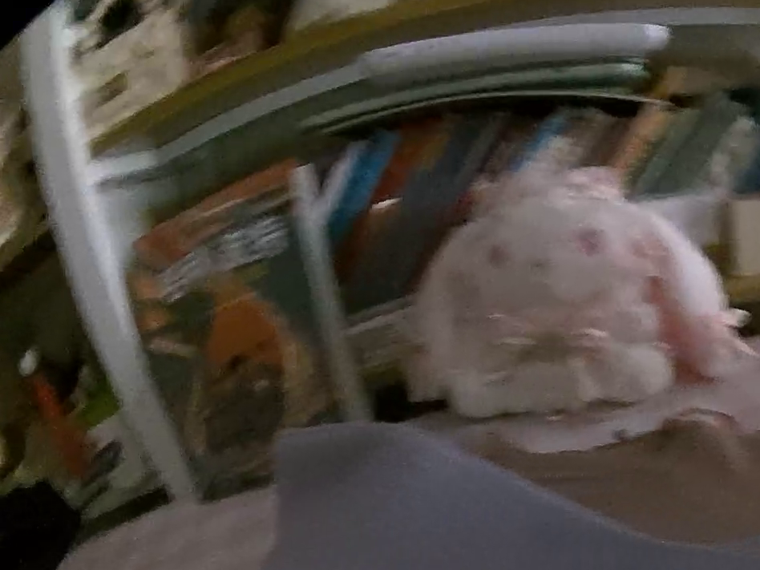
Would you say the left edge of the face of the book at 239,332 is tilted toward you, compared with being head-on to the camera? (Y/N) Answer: N
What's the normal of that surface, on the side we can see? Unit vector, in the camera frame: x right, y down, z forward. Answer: [-0.34, 0.06, -0.94]
